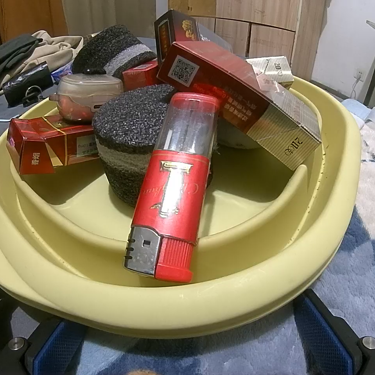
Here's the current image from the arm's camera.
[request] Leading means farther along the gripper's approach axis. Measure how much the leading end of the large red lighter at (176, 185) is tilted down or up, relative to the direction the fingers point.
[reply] up by 58°
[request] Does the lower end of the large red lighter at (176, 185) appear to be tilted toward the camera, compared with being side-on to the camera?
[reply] yes
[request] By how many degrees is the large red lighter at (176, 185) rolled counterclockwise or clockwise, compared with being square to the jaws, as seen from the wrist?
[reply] clockwise by 11°
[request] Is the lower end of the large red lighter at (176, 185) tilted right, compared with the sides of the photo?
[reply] no
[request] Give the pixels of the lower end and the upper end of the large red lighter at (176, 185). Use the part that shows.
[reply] (158, 279) and (197, 93)
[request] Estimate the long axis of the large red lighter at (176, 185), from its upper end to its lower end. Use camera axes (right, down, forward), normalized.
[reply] (-0.17, 0.89, -0.43)
